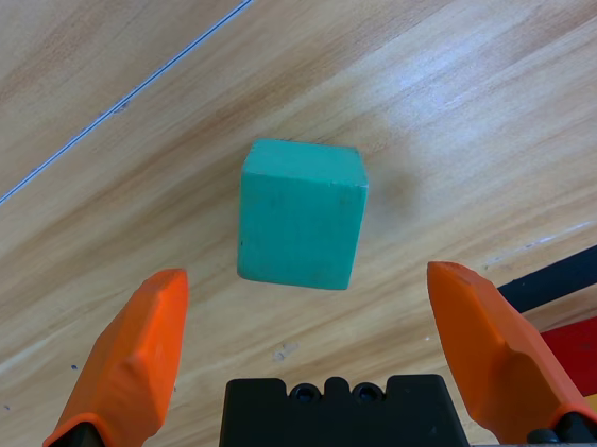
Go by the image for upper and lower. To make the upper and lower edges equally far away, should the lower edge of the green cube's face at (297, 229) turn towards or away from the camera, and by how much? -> Turn it towards the camera by 25°.
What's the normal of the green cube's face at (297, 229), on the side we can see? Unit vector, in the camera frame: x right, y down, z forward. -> [-0.04, 0.41, -0.91]
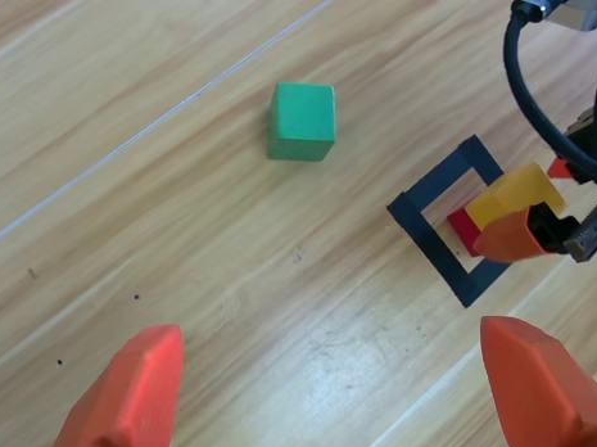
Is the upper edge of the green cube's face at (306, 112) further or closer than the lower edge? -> Further.
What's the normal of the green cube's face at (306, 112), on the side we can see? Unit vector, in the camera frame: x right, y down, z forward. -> [0.18, -0.24, -0.95]
